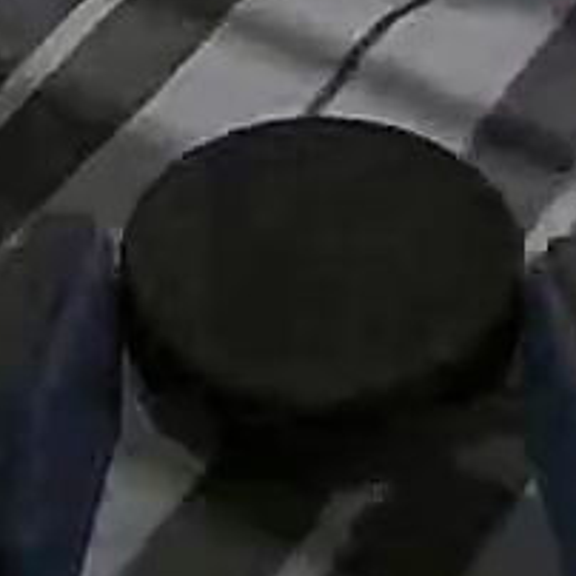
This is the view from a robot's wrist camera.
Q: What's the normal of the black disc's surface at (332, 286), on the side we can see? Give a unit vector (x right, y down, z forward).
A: x=0.00, y=-0.67, z=-0.75
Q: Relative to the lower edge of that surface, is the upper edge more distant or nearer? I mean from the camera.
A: More distant.
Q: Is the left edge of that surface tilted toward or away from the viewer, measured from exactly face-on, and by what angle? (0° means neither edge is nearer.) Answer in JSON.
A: {"direction": "toward", "degrees": 1}
